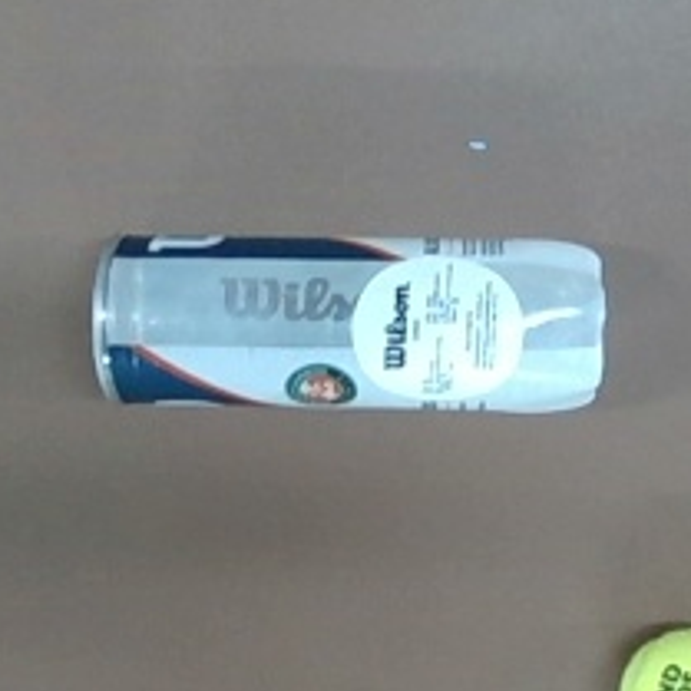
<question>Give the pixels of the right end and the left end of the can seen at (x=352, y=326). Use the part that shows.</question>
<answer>(x=603, y=331) and (x=94, y=321)</answer>
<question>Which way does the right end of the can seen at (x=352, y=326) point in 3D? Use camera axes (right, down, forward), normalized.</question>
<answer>x=1.00, y=0.02, z=-0.06</answer>
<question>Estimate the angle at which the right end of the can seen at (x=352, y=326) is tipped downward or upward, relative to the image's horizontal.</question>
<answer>1° downward</answer>
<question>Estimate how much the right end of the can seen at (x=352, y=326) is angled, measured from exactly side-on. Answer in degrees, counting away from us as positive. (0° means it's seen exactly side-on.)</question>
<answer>-3</answer>
